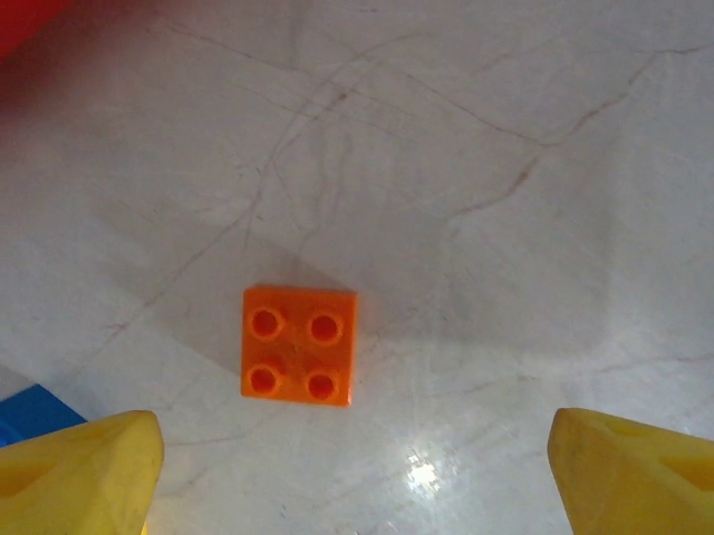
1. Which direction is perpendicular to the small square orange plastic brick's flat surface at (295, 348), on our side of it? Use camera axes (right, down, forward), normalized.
[-0.06, 0.08, -1.00]
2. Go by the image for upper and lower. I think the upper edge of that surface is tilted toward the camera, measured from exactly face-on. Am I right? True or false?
True.
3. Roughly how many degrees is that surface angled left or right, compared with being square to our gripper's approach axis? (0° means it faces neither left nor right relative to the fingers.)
Left by 5 degrees.
